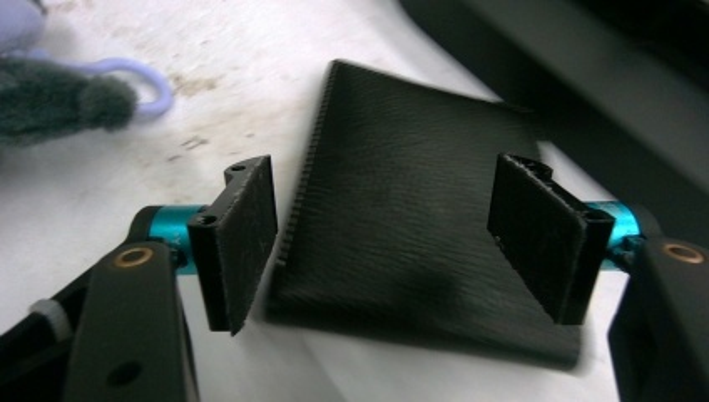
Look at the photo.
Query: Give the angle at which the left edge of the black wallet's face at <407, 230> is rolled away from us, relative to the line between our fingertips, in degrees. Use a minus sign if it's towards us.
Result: -10
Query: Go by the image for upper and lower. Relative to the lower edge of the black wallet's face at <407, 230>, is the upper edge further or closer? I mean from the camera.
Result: further
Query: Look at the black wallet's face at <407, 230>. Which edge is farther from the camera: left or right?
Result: the right edge
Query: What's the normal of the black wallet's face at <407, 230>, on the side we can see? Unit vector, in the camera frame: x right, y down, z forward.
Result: [0.18, -0.53, -0.83]
